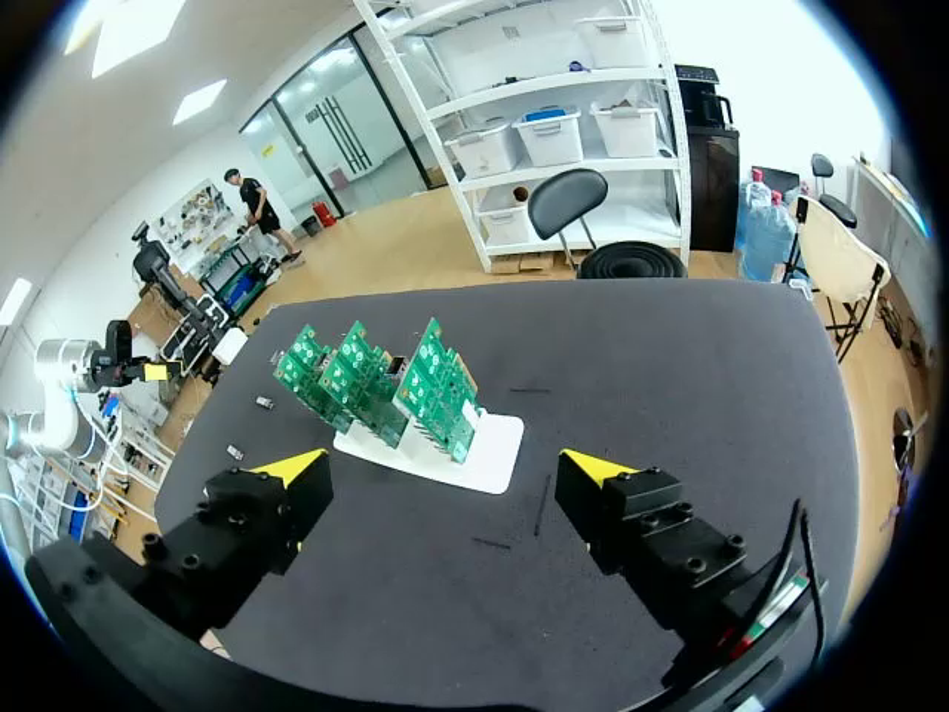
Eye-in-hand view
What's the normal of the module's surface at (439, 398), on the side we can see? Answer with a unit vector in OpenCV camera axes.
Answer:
(0.90, 0.05, -0.44)
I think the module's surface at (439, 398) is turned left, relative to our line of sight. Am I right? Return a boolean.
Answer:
false
